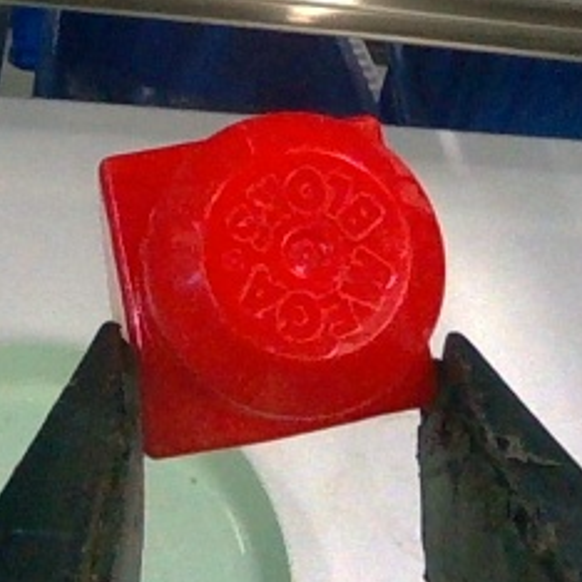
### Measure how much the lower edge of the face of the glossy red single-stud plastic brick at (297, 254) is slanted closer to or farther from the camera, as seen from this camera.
19° closer to the camera

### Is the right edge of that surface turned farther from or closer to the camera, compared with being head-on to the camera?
farther from the camera

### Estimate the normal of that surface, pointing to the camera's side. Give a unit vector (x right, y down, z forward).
(0.17, -0.29, -0.94)

